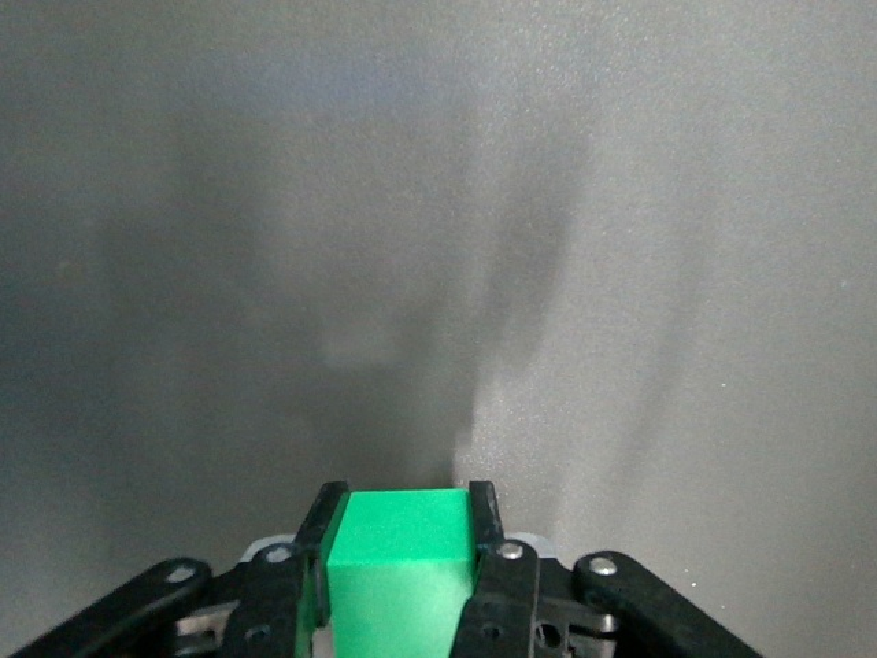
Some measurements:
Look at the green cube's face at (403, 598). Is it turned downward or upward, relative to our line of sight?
downward

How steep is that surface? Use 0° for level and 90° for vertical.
5°

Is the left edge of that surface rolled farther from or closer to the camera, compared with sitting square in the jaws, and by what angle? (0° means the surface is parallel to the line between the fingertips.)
2° closer to the camera

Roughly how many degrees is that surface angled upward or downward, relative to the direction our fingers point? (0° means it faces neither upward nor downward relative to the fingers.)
6° downward

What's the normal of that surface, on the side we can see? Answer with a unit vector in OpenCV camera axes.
(0.02, 0.17, -0.98)

